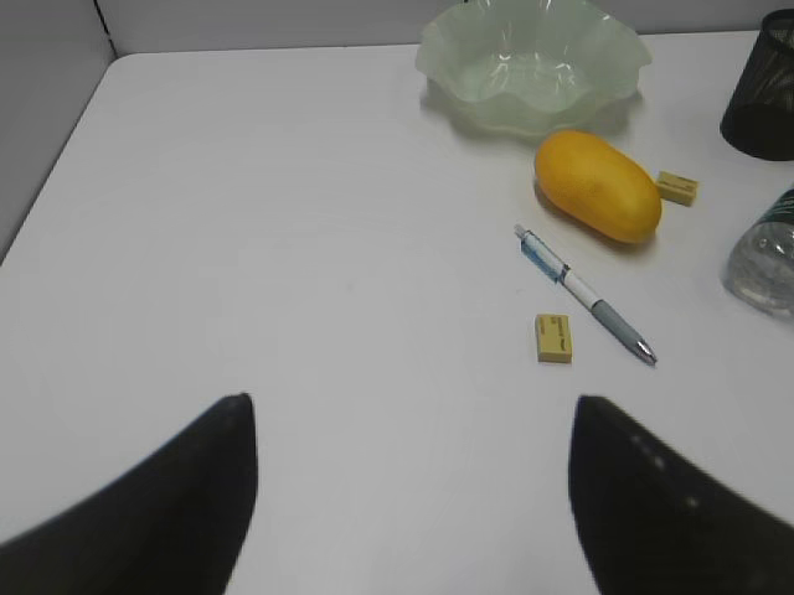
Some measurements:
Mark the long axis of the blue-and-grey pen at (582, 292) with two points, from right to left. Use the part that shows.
(657, 362) and (513, 228)
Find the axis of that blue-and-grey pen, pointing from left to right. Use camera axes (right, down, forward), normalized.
x=0.52, y=0.65, z=-0.55
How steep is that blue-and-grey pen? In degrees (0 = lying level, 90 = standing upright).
0°
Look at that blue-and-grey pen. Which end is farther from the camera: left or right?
Left
